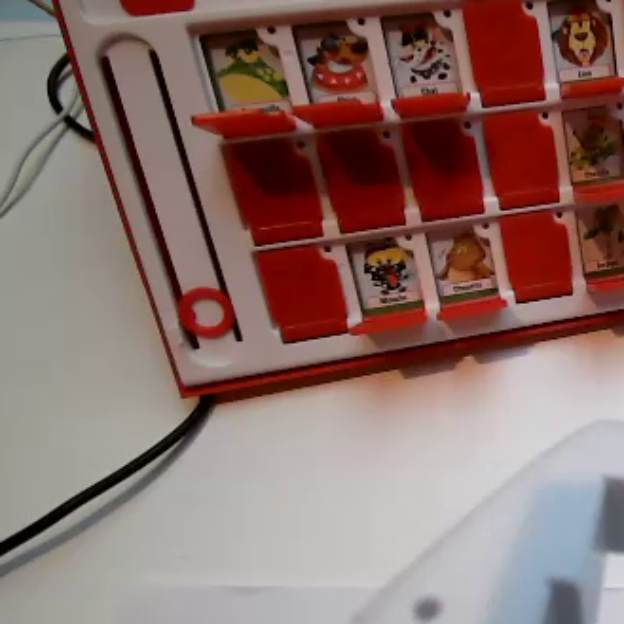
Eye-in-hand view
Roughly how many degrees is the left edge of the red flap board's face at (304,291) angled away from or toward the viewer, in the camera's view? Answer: away by 11°
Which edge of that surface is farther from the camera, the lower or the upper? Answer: lower
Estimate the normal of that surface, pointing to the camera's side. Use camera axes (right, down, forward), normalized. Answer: x=-0.17, y=0.21, z=-0.96
